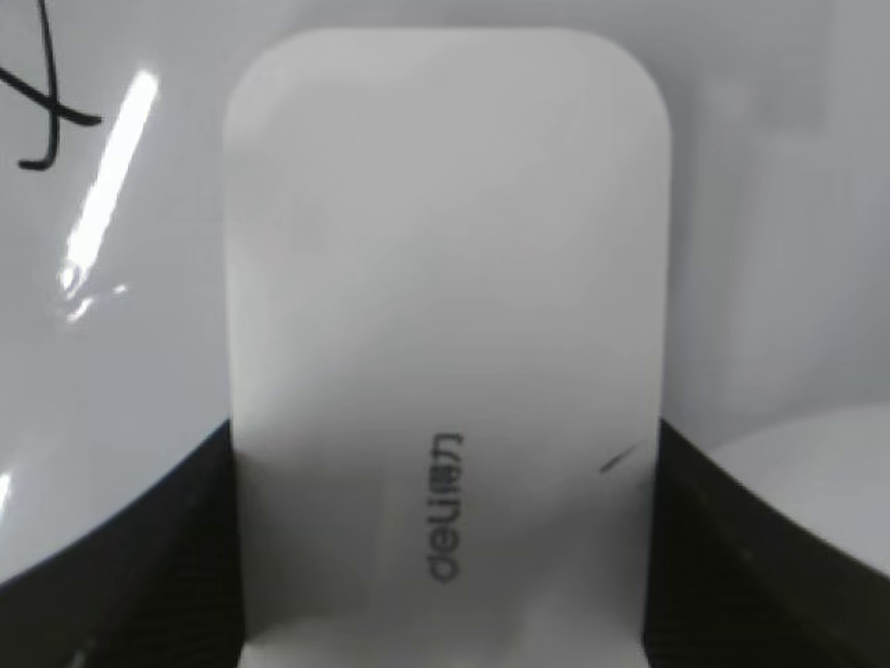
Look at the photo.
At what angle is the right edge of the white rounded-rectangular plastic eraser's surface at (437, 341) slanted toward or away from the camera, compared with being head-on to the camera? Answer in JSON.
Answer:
{"direction": "toward", "degrees": 1}
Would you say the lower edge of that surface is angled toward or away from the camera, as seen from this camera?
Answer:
away
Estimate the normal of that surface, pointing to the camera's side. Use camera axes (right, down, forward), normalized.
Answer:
(0.00, 0.17, -0.99)
